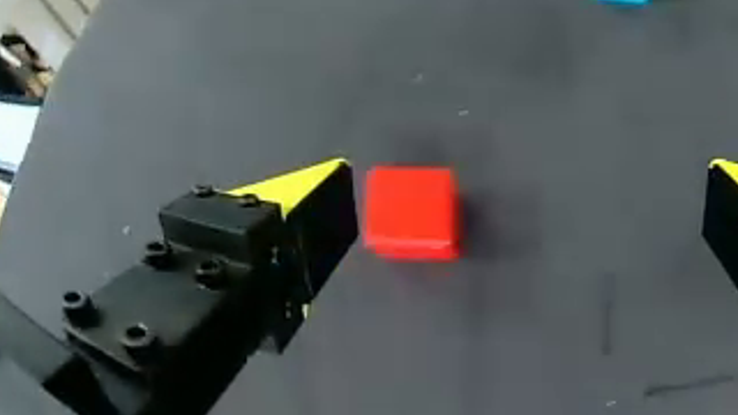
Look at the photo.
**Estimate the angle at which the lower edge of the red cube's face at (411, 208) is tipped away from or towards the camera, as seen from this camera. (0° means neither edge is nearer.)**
Towards the camera by 15°

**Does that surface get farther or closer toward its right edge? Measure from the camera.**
Closer

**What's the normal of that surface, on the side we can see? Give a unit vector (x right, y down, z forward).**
(-0.24, -0.26, -0.94)

